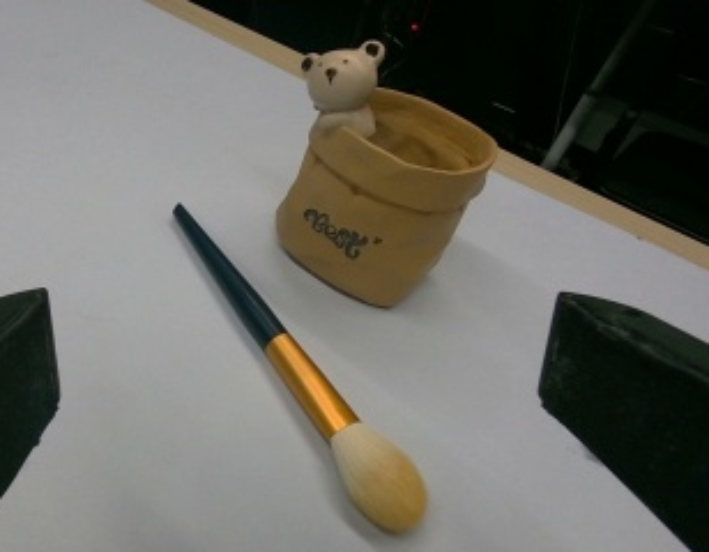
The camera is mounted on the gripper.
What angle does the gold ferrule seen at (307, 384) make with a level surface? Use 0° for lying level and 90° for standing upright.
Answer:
0°
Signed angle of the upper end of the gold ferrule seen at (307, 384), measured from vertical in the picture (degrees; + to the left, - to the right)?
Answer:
37
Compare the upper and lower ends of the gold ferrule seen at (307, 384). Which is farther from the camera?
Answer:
the upper end
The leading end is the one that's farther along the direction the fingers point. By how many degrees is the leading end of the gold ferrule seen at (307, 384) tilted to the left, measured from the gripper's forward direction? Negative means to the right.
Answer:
34
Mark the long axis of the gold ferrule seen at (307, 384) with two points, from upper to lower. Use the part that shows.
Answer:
(273, 339) and (343, 431)
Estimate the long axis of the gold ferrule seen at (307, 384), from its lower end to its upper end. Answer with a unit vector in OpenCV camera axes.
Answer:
x=-0.62, y=-0.63, z=0.47
